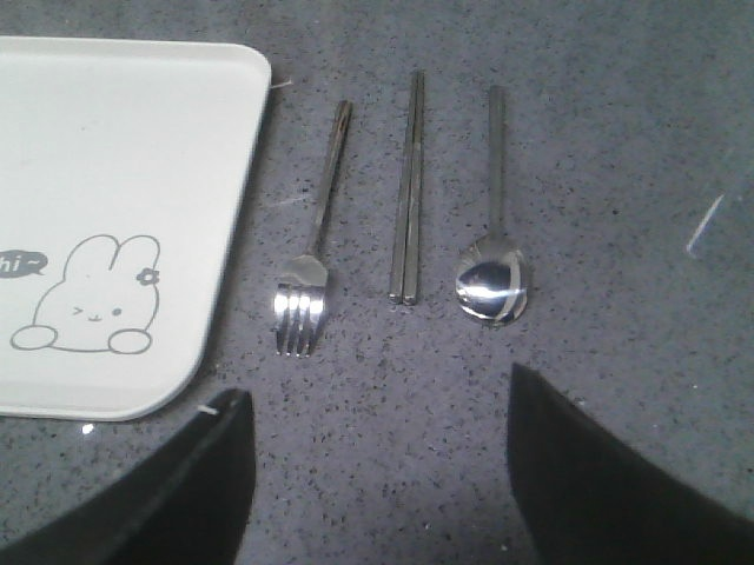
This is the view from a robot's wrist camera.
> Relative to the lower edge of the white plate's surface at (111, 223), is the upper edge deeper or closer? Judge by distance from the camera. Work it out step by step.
Normal (right, down, forward): [0.00, -0.55, -0.83]
Result: deeper
